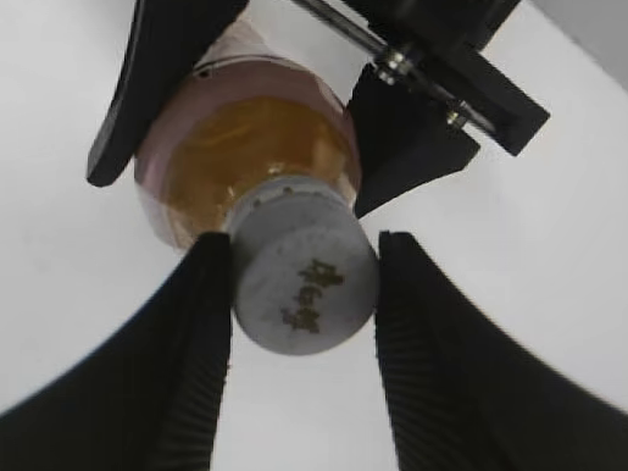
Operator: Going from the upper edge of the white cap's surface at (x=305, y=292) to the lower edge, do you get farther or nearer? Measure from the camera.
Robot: farther
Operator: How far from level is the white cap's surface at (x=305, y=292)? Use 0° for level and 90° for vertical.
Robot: 7 degrees
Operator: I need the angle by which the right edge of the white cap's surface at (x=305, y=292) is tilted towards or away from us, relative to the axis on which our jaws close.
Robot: away from us by 9 degrees
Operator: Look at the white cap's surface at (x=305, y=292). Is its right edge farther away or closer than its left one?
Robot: farther away
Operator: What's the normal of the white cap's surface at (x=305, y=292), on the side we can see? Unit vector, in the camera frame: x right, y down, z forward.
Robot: [0.18, 0.44, -0.88]
